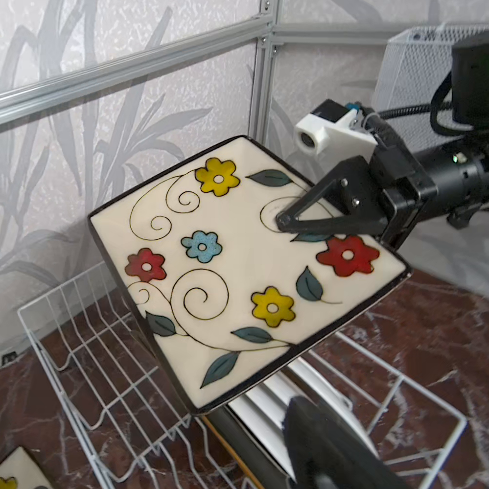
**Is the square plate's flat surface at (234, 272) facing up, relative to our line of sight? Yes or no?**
Yes

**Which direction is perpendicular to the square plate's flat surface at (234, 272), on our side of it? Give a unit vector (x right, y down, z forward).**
(0.06, -0.57, -0.82)

